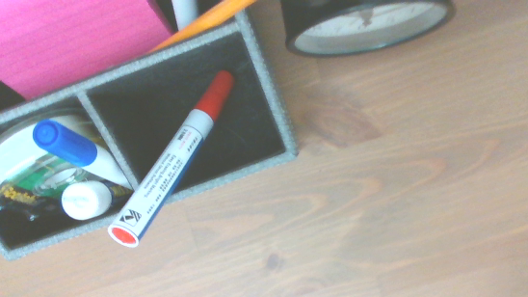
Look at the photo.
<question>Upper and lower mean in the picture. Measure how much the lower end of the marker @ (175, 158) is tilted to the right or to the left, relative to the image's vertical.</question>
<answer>33° left</answer>
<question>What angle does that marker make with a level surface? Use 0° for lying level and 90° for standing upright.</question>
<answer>44°</answer>
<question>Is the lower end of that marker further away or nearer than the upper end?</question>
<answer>nearer</answer>
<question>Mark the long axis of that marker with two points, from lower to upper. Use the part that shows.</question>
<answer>(118, 242) and (230, 74)</answer>
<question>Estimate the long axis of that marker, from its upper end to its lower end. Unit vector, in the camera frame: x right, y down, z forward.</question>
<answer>x=-0.37, y=0.67, z=-0.64</answer>
